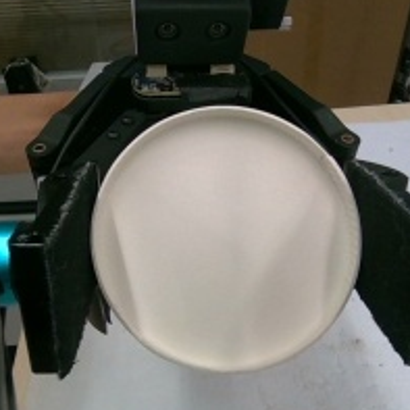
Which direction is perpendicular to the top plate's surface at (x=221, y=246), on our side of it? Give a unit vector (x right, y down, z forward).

(-0.03, -0.01, -1.00)

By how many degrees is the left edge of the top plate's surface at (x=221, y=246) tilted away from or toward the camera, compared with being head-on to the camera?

0 degrees

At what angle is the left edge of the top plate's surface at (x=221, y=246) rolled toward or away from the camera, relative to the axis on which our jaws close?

away by 5 degrees

